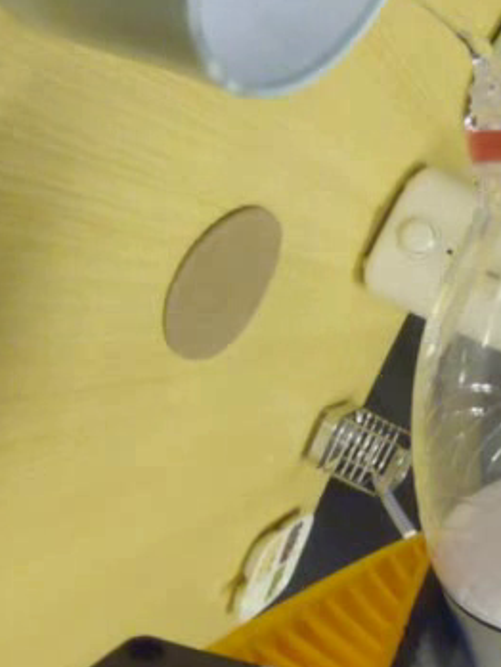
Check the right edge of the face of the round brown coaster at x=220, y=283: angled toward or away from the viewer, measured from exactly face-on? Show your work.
Normal (right, down, forward): [0.77, 0.46, -0.44]
Result: away from the viewer

